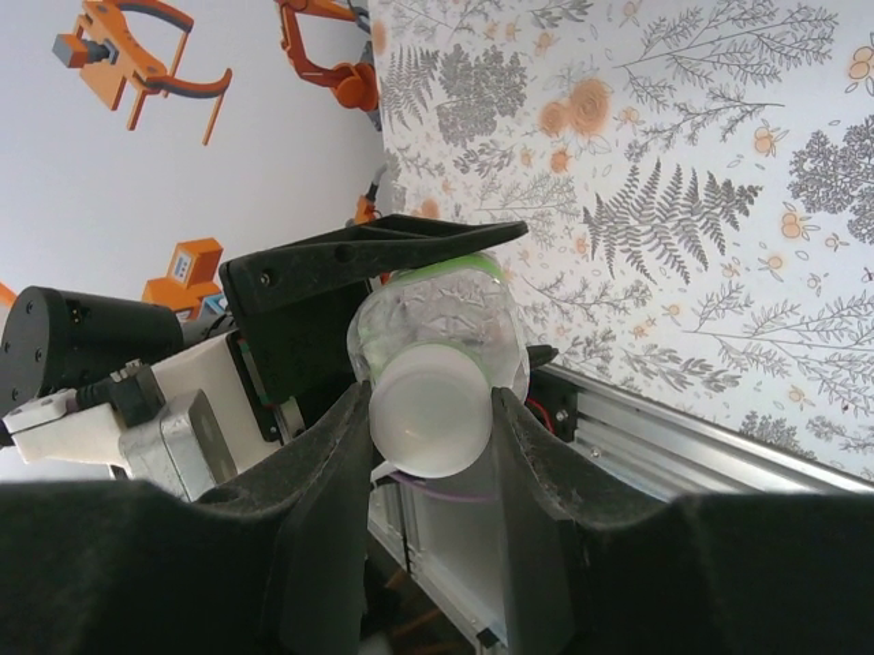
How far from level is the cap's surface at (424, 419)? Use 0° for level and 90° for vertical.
57 degrees
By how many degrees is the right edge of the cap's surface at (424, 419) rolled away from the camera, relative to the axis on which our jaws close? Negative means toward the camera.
0
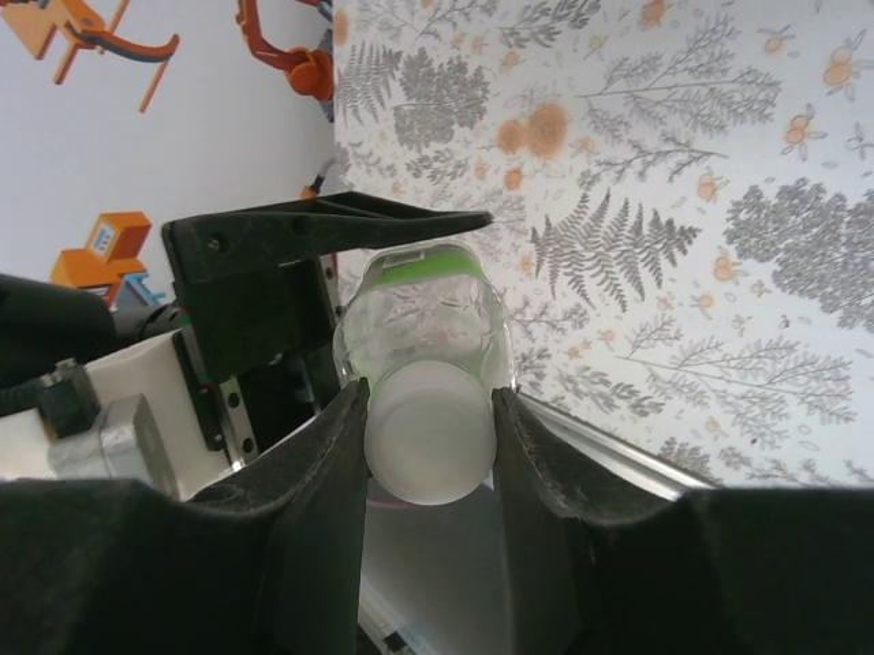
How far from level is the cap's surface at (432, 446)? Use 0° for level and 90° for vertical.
52 degrees
